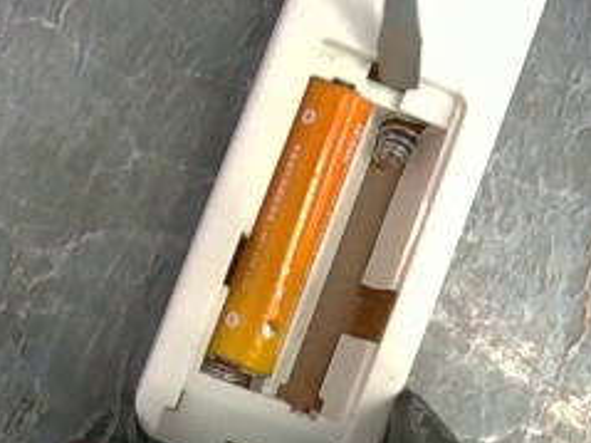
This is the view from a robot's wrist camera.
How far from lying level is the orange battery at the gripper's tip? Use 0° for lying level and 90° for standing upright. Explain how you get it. Ends: upper 349,88; lower 232,381
Axis, lower to upper (right, down, forward): [0.37, -0.93, 0.07]
Up: [0.19, -0.06, -0.98]
Result: 3 degrees
